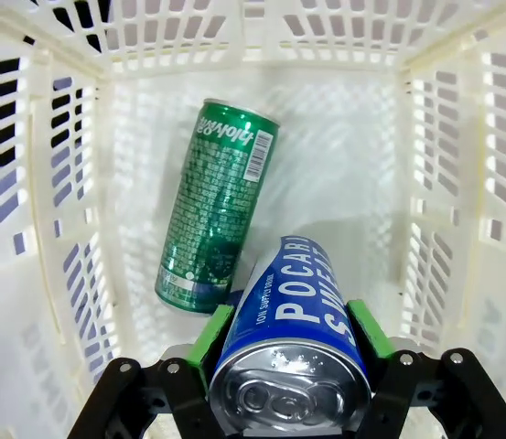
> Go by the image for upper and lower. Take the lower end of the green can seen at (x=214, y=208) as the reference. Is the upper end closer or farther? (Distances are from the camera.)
Closer.
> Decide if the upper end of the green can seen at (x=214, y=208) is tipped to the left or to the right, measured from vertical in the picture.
Right.
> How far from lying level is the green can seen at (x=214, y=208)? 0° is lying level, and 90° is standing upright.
1°.
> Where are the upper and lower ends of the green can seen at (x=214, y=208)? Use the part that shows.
(x=245, y=108) and (x=188, y=310)
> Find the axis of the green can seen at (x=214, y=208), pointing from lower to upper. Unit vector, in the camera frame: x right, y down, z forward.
(0.29, -0.94, -0.19)
